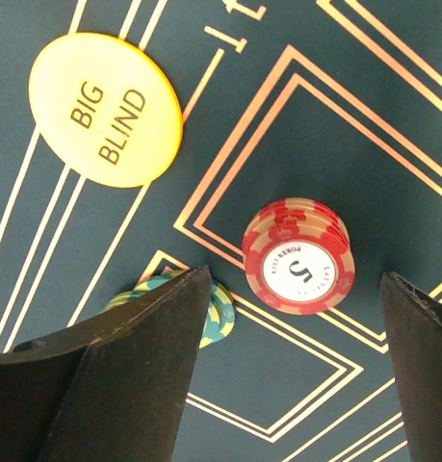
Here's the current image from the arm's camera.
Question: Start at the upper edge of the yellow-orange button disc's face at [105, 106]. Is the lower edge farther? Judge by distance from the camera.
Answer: Yes.

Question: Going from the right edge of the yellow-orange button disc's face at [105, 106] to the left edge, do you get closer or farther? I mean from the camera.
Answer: Farther.

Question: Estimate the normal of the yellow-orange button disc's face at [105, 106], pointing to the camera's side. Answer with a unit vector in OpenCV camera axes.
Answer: x=-0.21, y=0.48, z=-0.85

